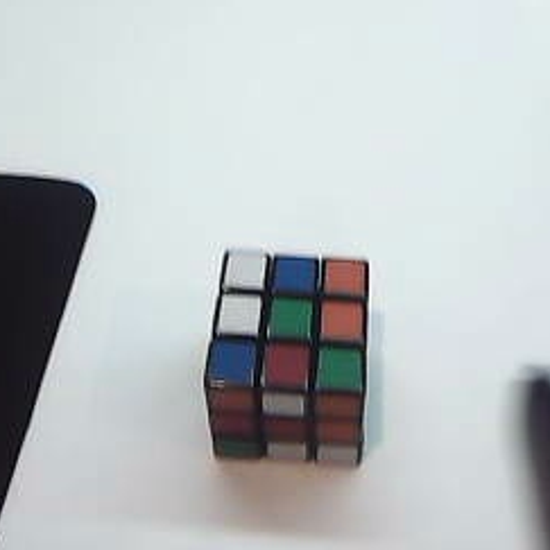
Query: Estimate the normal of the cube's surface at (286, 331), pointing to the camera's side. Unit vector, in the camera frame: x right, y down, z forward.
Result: [0.00, -0.55, -0.84]
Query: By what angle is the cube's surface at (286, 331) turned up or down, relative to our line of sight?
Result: Up by 30°.
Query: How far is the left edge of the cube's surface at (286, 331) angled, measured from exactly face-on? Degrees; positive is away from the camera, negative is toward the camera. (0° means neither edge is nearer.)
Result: 0
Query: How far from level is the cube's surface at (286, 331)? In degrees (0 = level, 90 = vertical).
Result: 1°.
